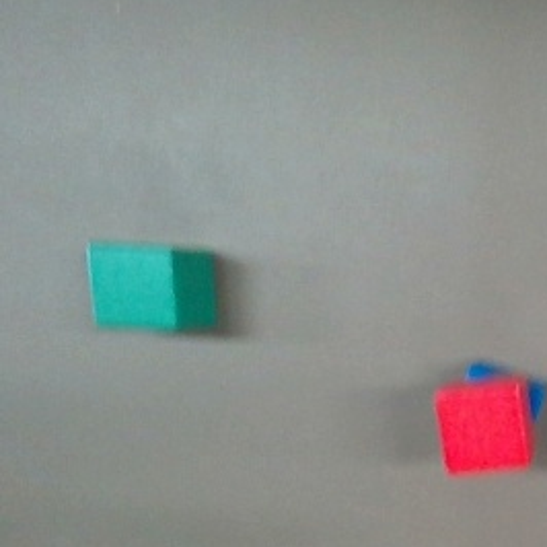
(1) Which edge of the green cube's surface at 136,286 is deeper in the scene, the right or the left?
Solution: Left.
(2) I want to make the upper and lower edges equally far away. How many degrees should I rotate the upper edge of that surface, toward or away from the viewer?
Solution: Turn it 2° away from the viewer.
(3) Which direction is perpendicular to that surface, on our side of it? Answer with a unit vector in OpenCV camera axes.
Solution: [-0.37, 0.00, -0.93]
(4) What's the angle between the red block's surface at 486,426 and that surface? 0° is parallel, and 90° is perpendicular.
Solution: 1°.
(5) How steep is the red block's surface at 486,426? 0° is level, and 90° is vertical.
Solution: 1°.
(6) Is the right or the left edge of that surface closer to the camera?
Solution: Right.
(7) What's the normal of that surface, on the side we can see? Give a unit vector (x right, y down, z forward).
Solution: [-0.37, 0.03, -0.93]
